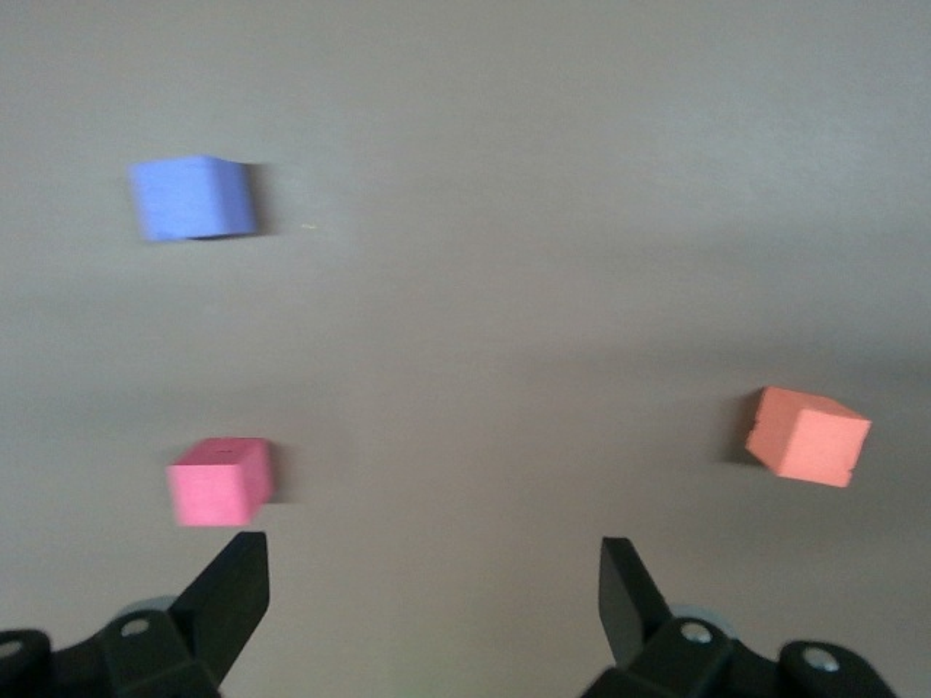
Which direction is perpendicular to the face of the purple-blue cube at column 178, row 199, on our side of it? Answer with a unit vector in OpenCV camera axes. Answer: (-0.04, 0.26, -0.97)
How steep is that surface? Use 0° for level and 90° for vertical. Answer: 1°.
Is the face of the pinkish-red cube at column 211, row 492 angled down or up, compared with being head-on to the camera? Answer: Down.
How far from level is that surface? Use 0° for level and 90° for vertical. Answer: 1°.
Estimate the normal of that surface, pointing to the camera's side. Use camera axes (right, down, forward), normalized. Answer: (-0.06, 0.23, -0.97)
